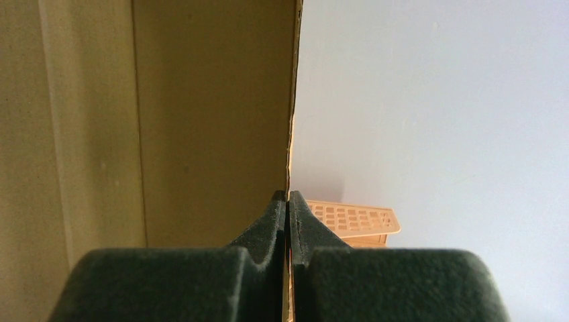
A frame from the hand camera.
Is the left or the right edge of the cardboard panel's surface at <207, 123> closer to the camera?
right

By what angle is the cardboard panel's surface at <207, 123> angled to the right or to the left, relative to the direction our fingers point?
4 degrees left

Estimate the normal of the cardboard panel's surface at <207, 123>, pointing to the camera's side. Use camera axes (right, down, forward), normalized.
(-0.07, 0.23, -0.97)

